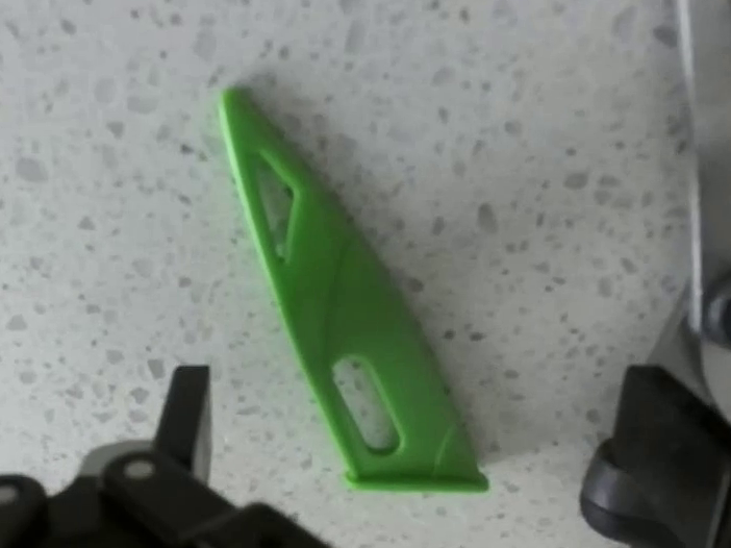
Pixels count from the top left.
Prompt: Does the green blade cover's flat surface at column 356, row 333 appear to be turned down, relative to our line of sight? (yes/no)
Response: Yes

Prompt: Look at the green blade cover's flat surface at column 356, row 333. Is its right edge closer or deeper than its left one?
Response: Deeper

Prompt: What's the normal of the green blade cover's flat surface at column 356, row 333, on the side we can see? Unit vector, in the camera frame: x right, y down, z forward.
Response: [0.24, 0.33, -0.91]

